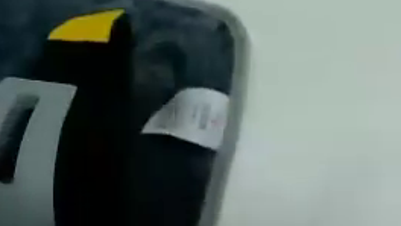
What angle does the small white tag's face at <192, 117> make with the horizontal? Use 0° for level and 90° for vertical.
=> 5°
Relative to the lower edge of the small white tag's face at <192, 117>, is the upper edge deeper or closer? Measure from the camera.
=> deeper
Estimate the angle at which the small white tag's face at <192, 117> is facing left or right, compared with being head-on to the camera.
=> 1° right
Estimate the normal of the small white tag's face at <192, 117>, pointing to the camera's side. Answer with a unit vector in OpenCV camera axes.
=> [0.04, -0.27, -0.96]
